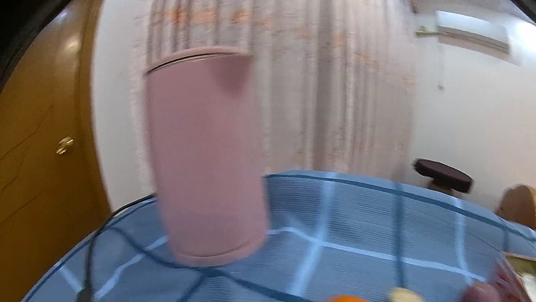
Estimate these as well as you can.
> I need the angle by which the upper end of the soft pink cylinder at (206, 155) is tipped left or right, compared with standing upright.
0 deg.
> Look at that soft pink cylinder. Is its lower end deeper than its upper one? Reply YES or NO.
YES
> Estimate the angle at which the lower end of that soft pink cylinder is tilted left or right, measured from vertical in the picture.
Right by 5 deg.
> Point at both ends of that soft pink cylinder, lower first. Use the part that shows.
(223, 264) and (202, 48)
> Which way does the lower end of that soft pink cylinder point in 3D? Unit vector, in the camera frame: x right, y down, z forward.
x=0.02, y=0.98, z=0.17
